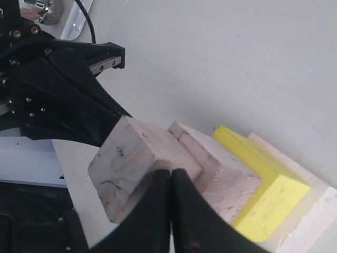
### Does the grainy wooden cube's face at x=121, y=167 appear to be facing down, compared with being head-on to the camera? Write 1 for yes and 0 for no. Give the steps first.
Normal (right, down, forward): [-0.66, -0.25, -0.71]
Result: 0

